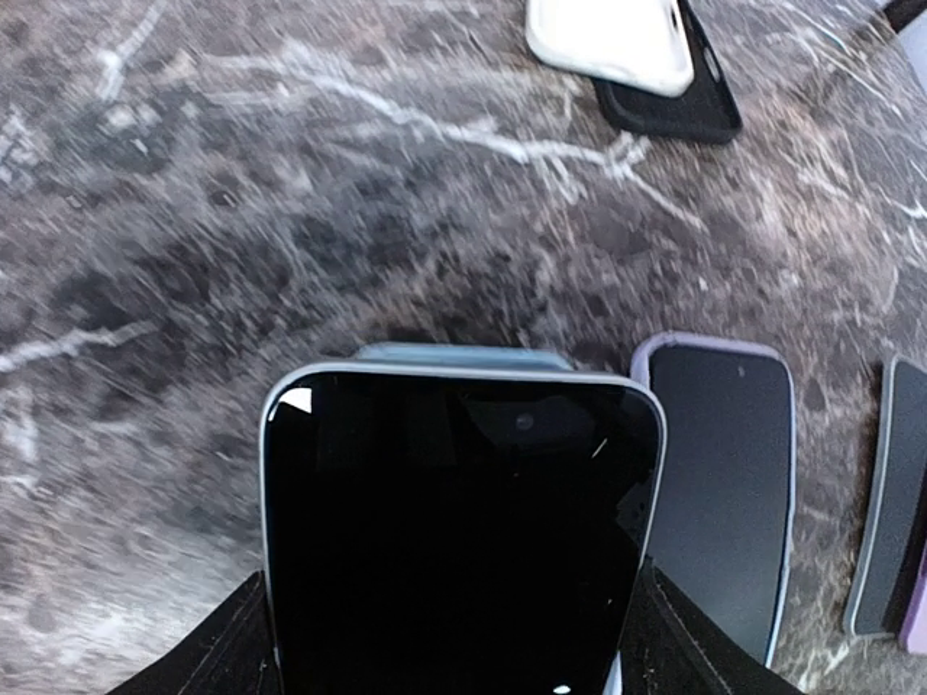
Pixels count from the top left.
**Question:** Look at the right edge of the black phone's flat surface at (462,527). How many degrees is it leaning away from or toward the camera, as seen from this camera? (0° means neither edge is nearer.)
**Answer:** away from the camera by 7 degrees

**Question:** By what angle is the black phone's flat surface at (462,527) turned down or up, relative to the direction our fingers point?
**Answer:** up by 24 degrees

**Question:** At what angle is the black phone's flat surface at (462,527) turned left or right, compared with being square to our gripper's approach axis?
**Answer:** right by 6 degrees

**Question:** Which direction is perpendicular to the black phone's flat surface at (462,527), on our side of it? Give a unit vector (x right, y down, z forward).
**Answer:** (0.12, 0.03, -0.99)

